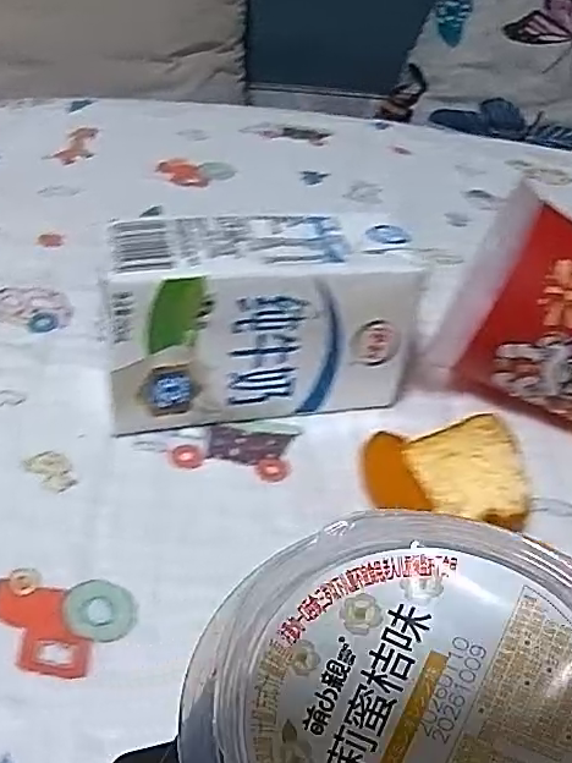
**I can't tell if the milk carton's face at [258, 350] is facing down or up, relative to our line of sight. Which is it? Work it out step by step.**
Normal (right, down, forward): x=0.24, y=0.64, z=-0.73
Result: down

